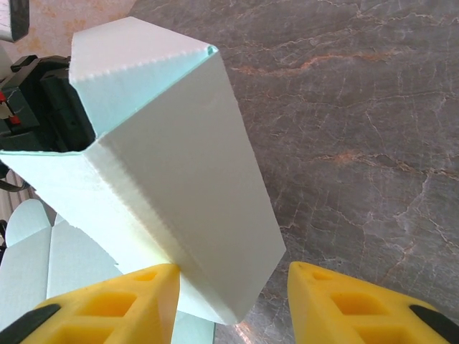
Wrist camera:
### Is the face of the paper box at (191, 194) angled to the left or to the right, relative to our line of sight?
to the right

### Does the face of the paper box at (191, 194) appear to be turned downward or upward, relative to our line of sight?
downward

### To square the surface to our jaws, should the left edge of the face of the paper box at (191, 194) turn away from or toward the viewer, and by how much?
turn it 45 degrees away from the viewer

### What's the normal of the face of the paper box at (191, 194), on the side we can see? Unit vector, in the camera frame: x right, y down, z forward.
x=0.70, y=0.19, z=-0.68

